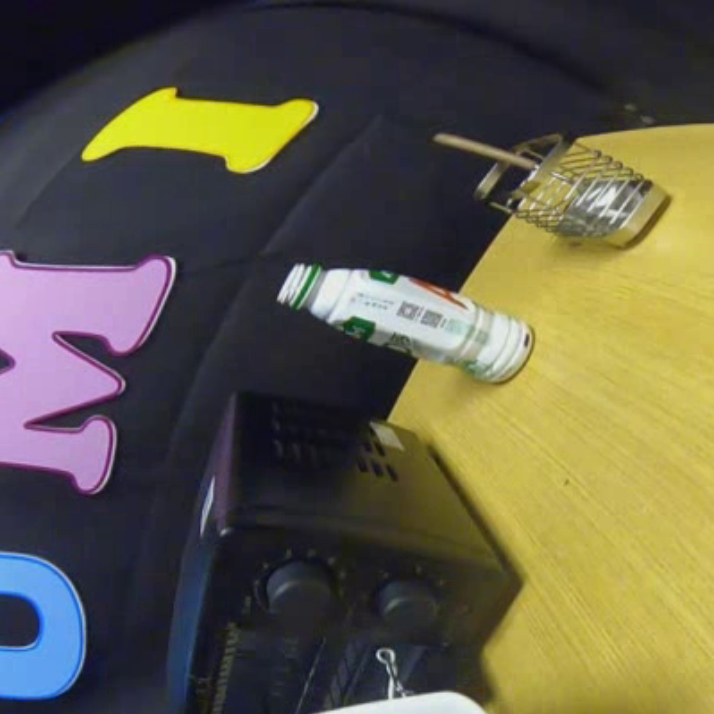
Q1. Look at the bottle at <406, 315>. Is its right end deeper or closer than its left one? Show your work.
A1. Ends: right <527, 359>; left <284, 282>
Axis, left to right (right, down, forward): x=0.92, y=0.33, z=0.19
Result: Deeper

